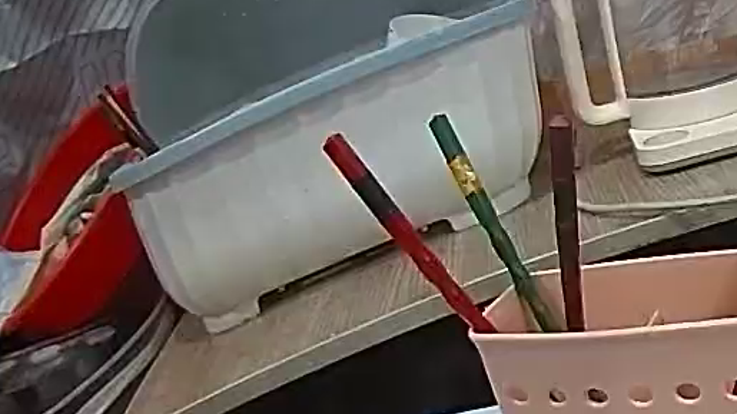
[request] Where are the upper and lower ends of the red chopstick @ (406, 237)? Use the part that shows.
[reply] (328, 136) and (489, 336)
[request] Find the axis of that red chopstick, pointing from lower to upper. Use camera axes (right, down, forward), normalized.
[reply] [-0.66, -0.75, -0.04]
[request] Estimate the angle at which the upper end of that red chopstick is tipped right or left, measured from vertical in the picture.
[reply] left by 39 degrees
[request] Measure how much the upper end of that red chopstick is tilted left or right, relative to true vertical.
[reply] left by 21 degrees
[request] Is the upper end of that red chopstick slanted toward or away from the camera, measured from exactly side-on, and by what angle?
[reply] toward by 5 degrees
